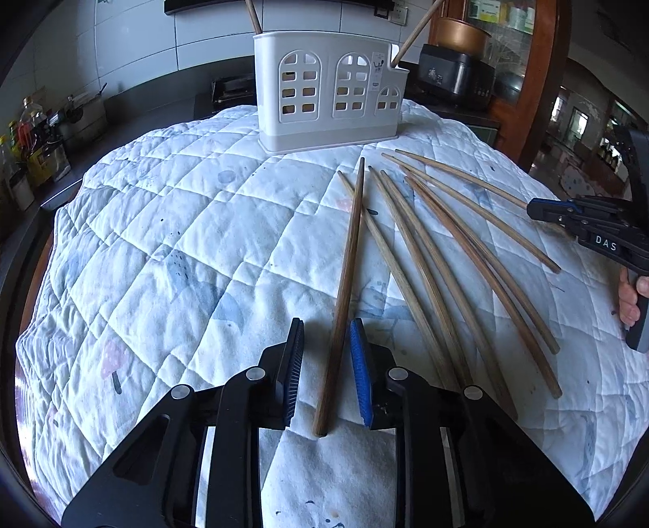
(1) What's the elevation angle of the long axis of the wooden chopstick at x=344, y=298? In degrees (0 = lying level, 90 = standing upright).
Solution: 1 degree
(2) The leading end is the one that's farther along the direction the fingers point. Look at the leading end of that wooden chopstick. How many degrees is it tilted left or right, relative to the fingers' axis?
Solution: 12 degrees right
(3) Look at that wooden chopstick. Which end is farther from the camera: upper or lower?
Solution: The upper end
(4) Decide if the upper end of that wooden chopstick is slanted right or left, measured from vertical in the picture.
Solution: Right
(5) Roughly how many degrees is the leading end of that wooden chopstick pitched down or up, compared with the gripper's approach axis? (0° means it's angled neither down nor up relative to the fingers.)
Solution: 35 degrees up
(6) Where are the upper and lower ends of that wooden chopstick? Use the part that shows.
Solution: x=363, y=157 and x=320, y=436
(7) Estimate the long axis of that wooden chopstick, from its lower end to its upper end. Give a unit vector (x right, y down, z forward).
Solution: (0.17, -0.77, 0.62)
